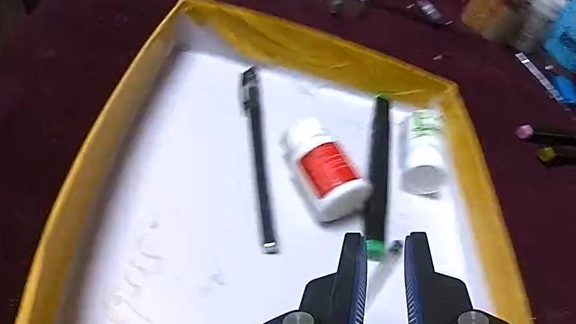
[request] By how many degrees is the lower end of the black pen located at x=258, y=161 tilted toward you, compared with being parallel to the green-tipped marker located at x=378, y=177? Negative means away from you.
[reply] -2
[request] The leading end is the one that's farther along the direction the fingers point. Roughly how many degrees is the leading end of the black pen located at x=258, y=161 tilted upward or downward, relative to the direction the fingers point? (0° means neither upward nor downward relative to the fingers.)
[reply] up by 37 degrees
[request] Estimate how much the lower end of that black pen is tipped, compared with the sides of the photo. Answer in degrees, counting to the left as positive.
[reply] -7
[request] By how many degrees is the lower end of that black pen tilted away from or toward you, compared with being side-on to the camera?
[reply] toward by 40 degrees
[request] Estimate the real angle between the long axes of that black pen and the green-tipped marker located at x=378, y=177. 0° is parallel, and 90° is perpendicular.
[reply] 20 degrees
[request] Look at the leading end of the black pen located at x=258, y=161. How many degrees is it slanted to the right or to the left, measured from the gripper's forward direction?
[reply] left by 20 degrees
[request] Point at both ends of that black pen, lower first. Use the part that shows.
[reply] x=272, y=254 and x=249, y=67
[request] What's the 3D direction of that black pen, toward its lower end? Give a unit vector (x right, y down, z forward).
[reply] [0.15, 0.79, -0.60]
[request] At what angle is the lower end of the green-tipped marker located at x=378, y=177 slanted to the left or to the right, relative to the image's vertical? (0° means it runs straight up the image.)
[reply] left by 3 degrees
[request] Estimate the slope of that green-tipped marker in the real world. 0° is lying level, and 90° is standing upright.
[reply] 2 degrees
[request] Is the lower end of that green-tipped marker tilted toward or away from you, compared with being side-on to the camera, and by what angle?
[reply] toward by 42 degrees
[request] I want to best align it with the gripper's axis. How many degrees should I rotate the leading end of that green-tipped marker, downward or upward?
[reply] turn it down by 29 degrees
